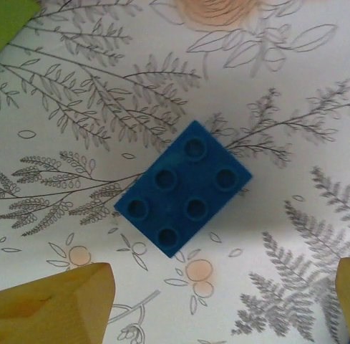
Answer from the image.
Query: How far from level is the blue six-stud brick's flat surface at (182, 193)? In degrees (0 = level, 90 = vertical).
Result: 1 deg
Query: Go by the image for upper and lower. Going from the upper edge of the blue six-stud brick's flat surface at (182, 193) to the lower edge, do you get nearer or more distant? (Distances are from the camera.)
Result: More distant
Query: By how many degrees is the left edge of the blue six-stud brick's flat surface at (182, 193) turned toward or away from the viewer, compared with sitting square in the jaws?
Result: 0 deg
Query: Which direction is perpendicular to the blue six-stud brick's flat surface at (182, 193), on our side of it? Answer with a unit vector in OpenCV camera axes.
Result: x=-0.17, y=0.14, z=-0.98
